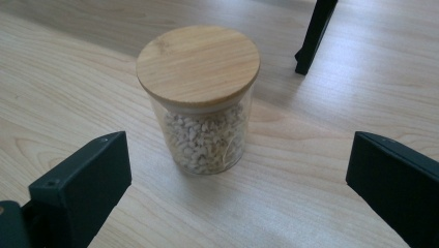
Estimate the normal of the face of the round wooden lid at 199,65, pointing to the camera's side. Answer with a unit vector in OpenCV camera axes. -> (0.01, -0.47, -0.88)
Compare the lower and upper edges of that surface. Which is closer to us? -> Lower
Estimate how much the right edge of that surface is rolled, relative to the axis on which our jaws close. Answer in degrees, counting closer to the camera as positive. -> 0
